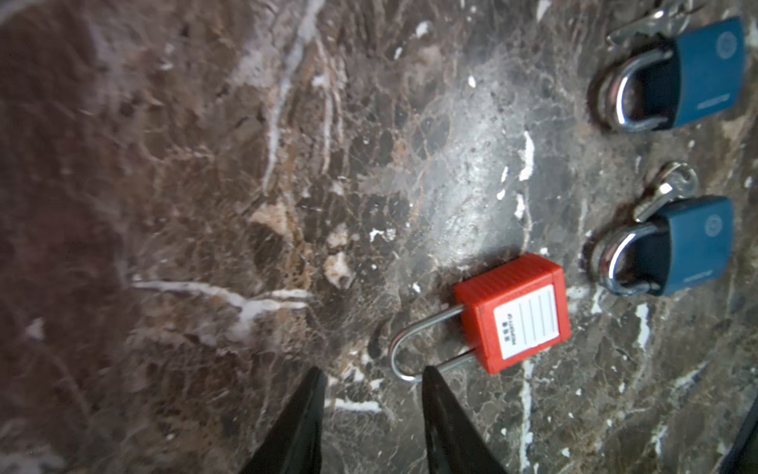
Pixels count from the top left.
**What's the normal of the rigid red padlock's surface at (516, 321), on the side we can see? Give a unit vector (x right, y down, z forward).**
x=0.21, y=0.25, z=-0.95

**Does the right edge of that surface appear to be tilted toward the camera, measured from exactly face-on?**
no

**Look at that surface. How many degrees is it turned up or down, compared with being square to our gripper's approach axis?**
14° up

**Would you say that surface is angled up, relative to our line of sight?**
no

